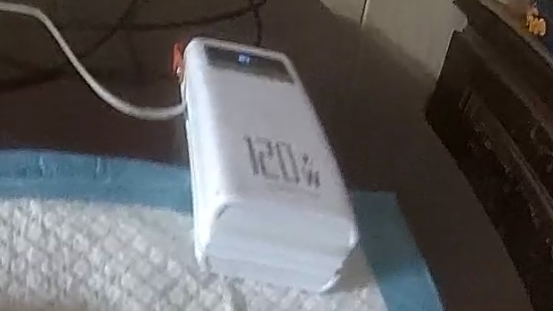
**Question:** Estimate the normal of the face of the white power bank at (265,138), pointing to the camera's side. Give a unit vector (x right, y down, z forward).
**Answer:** [0.27, -0.81, -0.53]

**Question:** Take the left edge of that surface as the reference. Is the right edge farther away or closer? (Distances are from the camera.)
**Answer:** farther away

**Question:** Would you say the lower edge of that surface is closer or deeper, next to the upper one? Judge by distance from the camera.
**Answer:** closer

